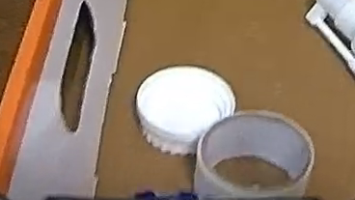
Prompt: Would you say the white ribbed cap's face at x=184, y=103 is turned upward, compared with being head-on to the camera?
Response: yes

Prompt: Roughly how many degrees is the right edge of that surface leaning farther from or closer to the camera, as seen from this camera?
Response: farther by 4°

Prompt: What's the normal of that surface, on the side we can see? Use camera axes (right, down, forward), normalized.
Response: [0.05, -0.64, -0.77]

